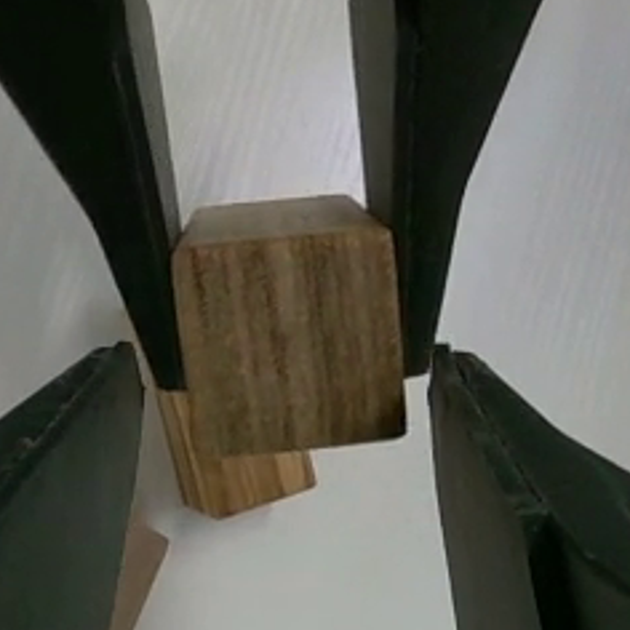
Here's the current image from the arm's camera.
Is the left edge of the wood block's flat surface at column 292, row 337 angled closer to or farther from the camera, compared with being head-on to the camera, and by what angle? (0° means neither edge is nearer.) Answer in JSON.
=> {"direction": "closer", "degrees": 1}
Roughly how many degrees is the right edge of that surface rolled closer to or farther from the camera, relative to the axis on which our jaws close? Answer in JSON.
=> {"direction": "farther", "degrees": 3}
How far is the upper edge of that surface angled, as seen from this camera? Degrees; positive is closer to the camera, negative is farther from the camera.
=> 13
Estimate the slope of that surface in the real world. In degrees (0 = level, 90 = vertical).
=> 24°
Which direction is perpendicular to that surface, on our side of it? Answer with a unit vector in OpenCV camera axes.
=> (0.04, 0.21, -0.98)
